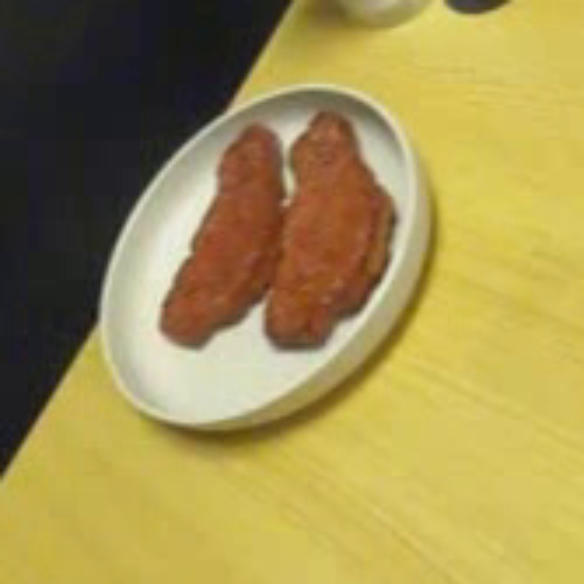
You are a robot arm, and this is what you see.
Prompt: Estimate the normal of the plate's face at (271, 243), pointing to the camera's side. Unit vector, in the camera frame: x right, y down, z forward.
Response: x=-0.58, y=-0.42, z=-0.70

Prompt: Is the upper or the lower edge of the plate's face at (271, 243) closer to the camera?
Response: The lower edge.

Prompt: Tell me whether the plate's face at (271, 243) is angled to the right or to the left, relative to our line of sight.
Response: To the left.

